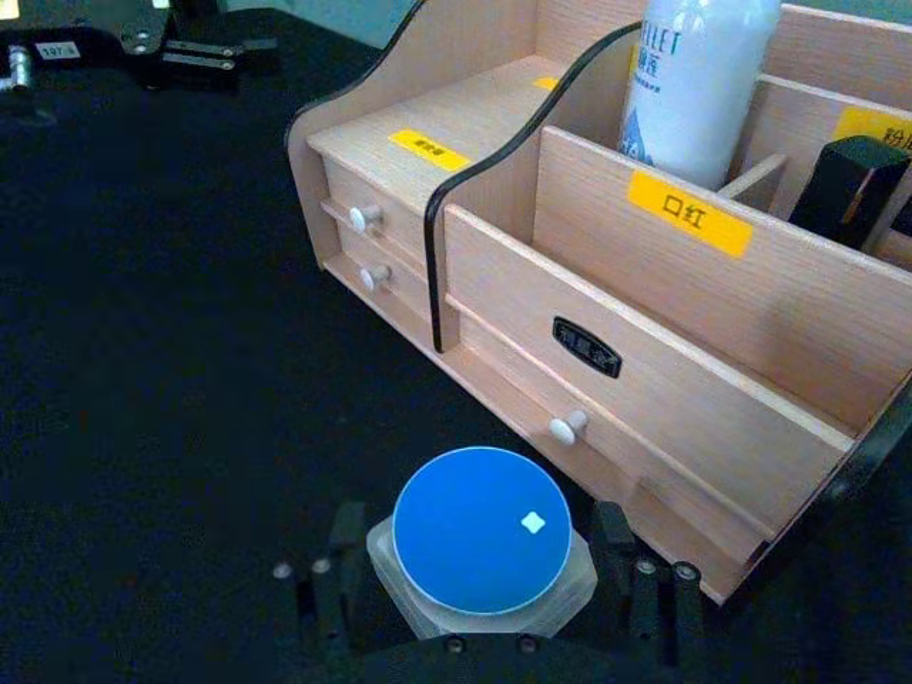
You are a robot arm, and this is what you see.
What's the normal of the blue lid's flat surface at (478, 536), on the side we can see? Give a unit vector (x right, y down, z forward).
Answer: x=-0.04, y=-0.70, z=-0.71
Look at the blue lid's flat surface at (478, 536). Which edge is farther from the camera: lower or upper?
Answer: The upper edge
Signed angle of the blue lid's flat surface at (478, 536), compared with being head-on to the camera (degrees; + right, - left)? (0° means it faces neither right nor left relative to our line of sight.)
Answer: -1
